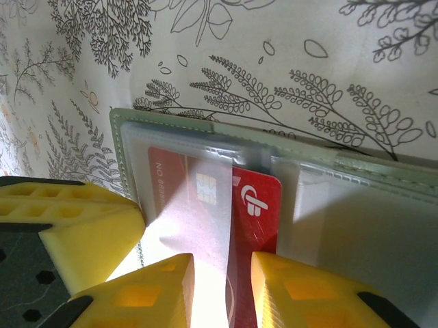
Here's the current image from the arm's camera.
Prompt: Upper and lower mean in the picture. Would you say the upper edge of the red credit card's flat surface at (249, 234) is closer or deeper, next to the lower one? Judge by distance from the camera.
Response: closer

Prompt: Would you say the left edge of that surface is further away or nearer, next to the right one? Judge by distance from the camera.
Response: further away

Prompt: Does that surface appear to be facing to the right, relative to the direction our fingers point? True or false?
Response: false

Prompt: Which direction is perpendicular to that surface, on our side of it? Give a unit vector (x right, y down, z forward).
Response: [-0.63, 0.31, -0.71]

